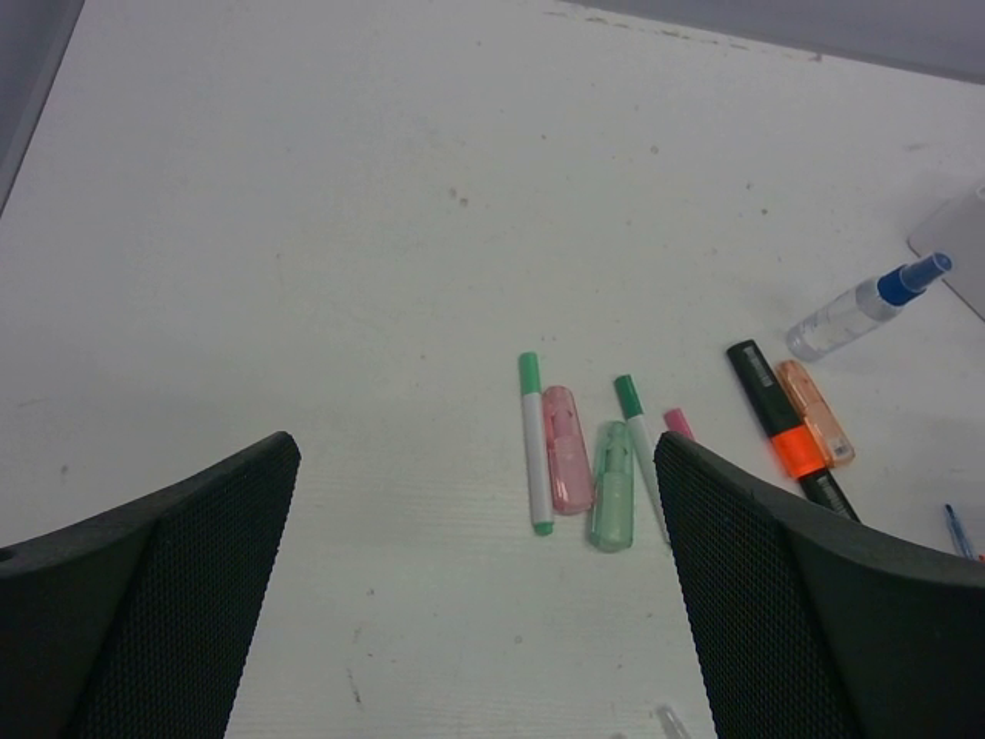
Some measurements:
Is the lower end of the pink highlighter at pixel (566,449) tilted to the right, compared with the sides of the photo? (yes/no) yes
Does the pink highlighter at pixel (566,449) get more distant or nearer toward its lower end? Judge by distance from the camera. nearer
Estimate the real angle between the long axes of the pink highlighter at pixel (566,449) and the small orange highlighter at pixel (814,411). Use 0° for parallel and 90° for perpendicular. 14°
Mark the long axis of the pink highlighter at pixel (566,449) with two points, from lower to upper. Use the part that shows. (577,513) and (555,386)
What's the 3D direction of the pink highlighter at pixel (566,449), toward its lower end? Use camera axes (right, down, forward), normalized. [0.12, 0.91, -0.40]
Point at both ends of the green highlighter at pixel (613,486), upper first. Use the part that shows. (615,422) and (611,552)
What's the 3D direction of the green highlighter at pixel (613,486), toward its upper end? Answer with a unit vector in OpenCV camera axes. [0.12, -0.88, 0.45]
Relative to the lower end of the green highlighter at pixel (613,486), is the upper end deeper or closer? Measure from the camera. deeper
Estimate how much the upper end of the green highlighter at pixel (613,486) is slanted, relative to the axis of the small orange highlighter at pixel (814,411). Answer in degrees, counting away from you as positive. 11
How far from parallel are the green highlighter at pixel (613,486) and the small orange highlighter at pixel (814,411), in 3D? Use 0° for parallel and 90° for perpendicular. 28°
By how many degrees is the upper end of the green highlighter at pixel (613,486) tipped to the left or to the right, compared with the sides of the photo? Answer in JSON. {"direction": "right", "degrees": 2}
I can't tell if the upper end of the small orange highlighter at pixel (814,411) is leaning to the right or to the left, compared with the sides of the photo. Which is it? left
